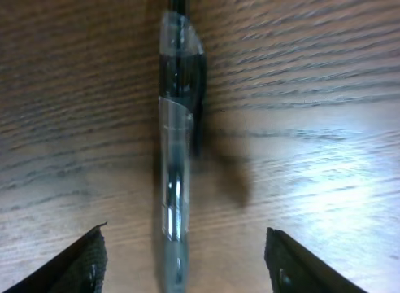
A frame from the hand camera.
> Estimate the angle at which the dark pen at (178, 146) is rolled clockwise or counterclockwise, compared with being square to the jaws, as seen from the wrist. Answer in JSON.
{"direction": "clockwise", "degrees": 2}
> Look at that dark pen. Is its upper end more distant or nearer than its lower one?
nearer
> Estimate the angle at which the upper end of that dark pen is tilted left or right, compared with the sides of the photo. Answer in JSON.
{"direction": "right", "degrees": 2}
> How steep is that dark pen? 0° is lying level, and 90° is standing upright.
0°
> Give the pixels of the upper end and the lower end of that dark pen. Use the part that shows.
(183, 0) and (173, 292)
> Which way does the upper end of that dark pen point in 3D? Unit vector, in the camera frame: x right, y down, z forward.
[0.06, -0.91, -0.40]
